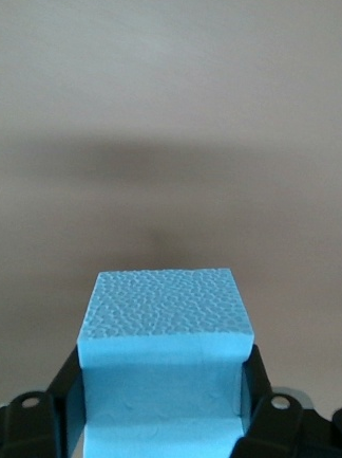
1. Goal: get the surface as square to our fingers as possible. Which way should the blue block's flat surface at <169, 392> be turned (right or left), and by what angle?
turn it left by 3 deg
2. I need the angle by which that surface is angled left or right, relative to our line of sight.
right by 1 deg
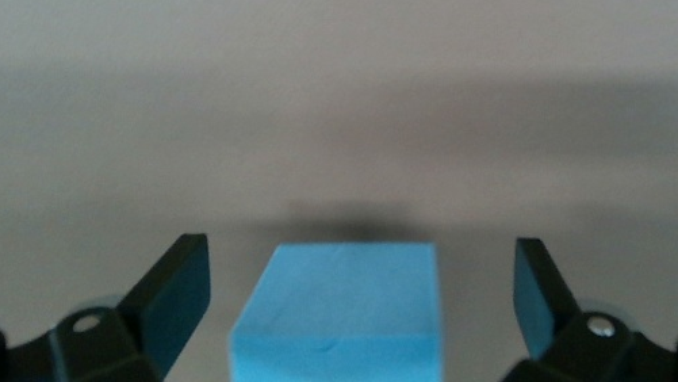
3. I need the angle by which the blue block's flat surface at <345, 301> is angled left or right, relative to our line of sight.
left by 3 deg
